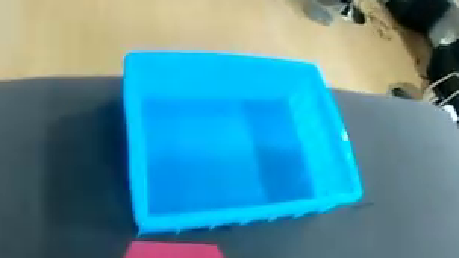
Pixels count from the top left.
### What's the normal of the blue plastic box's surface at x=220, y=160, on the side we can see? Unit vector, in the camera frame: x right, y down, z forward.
(0.35, -0.46, -0.82)

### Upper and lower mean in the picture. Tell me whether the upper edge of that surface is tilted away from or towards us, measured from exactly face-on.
away

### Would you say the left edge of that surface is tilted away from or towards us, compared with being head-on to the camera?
towards

